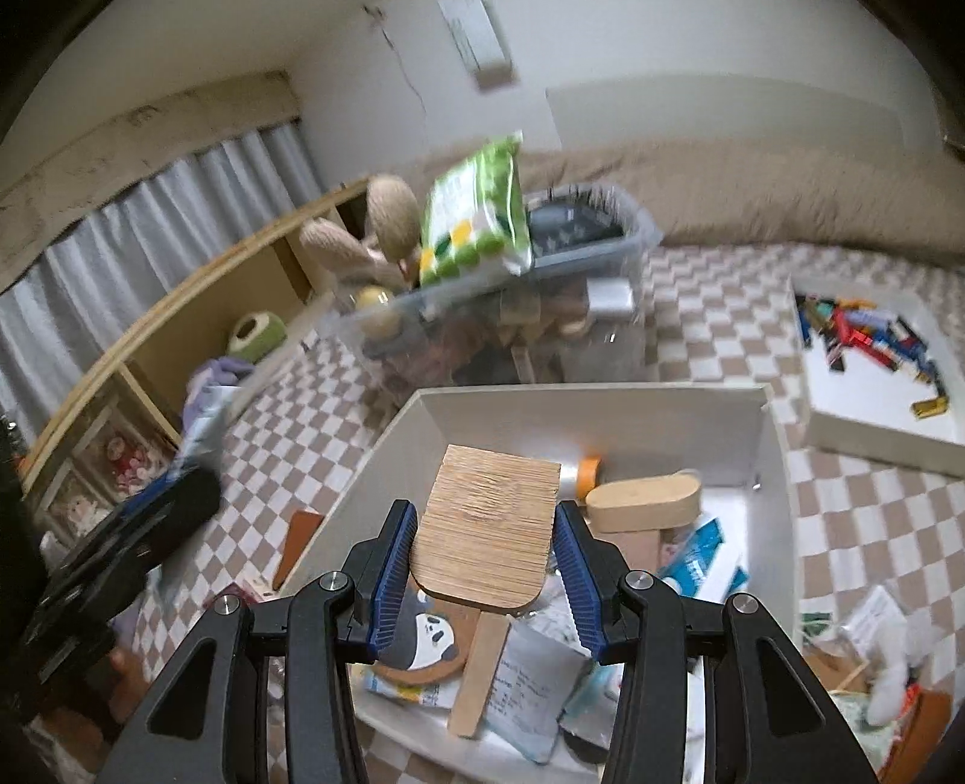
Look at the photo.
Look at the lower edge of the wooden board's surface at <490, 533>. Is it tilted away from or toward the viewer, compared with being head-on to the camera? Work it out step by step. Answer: Normal (right, down, forward): [0.01, -0.71, -0.70]
Result: Toward the viewer
